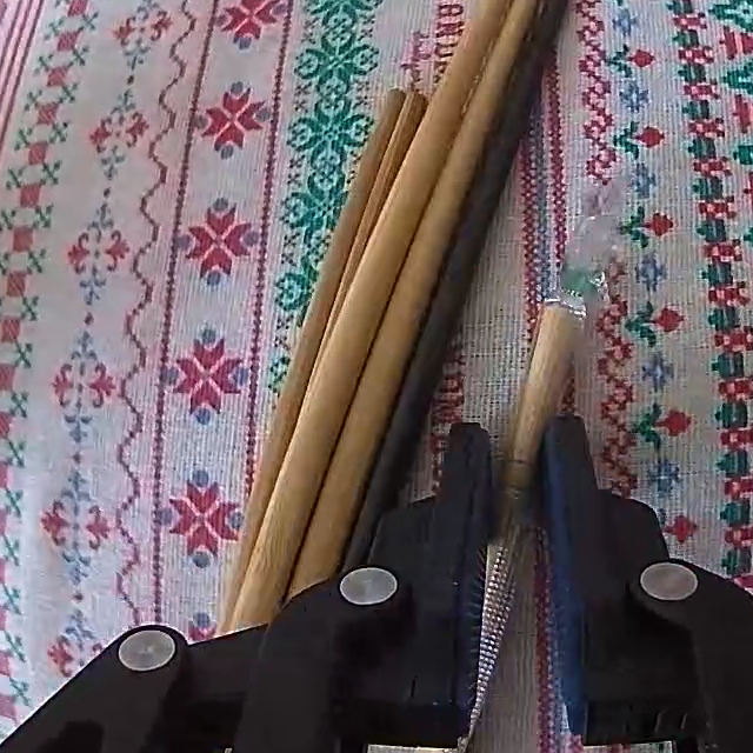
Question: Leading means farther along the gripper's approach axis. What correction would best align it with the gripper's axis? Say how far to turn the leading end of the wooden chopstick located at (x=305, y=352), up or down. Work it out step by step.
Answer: Ends: upper (x=403, y=91); lower (x=226, y=617)
Axis, lower to upper (right, down, forward): [0.31, -0.95, 0.10]
Fingers: [0.19, -0.40, 0.90]
Result: Turn it down by 57°.

